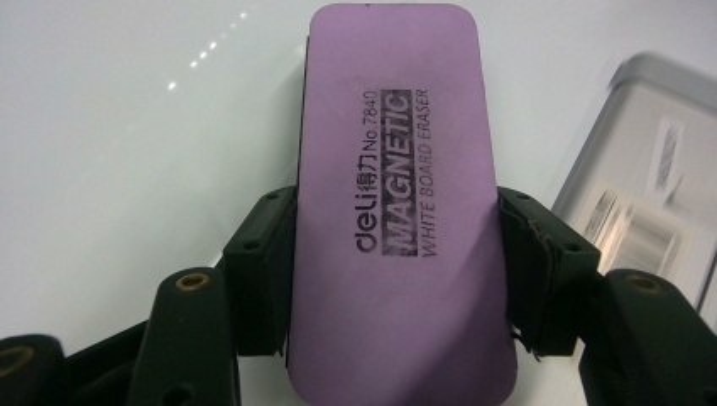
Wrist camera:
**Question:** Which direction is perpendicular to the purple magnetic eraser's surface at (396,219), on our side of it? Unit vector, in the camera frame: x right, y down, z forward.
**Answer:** [-0.01, -0.30, -0.95]

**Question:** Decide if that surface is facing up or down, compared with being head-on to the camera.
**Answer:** up

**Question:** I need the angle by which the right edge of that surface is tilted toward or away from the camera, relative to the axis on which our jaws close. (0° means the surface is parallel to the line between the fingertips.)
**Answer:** 0°

